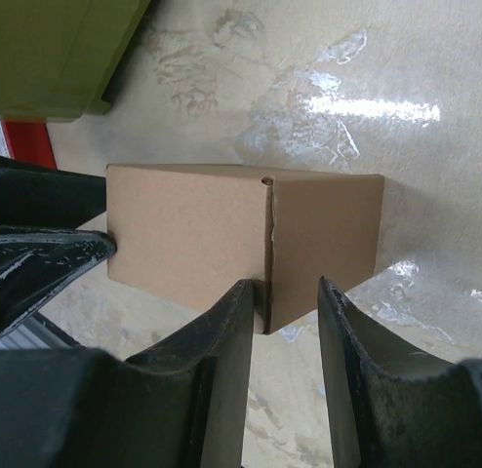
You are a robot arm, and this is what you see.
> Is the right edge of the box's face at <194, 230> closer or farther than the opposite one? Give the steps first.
Normal (right, down, forward): x=-0.67, y=0.12, z=-0.74
Result: Closer.
